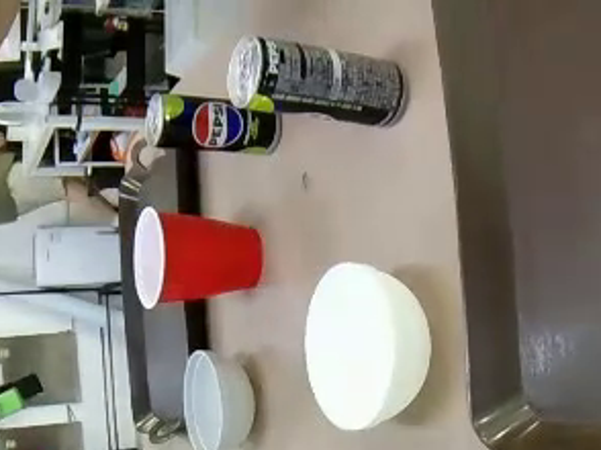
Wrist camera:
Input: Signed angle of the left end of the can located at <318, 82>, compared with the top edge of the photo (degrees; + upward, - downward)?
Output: 10
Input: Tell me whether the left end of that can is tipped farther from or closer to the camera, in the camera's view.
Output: closer to the camera
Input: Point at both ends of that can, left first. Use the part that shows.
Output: <229, 68> and <406, 99>
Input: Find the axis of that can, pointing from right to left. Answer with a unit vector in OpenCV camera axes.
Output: x=-0.88, y=-0.07, z=-0.47
